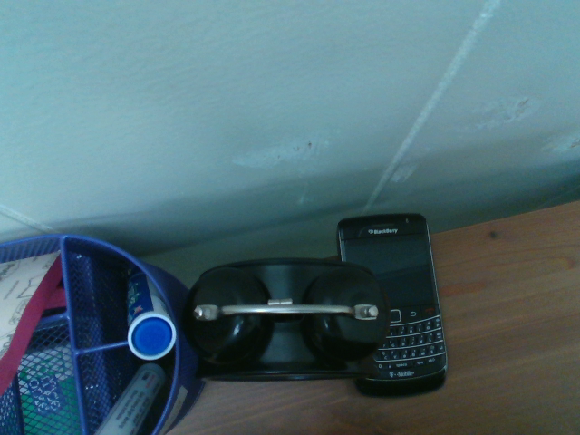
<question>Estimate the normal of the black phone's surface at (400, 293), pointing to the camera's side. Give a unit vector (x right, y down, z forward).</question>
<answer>[0.00, -0.25, -0.97]</answer>
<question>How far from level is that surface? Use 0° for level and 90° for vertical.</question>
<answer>3 degrees</answer>
